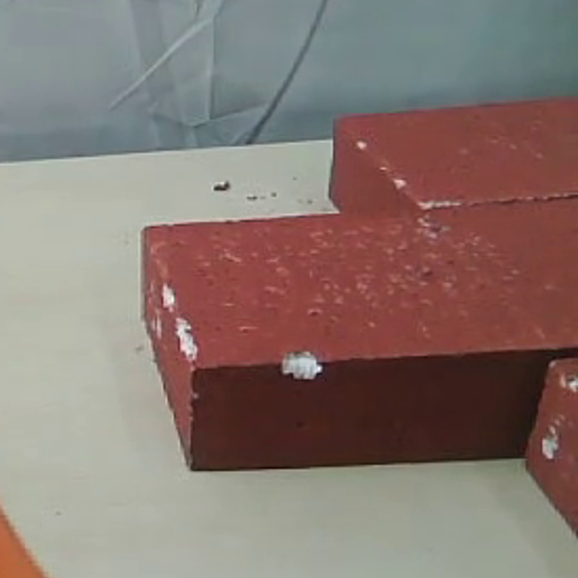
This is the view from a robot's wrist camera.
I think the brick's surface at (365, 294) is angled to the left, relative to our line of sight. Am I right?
no
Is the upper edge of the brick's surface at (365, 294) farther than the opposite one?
yes
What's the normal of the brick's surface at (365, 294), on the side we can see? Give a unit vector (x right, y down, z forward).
x=0.08, y=-0.87, z=-0.49
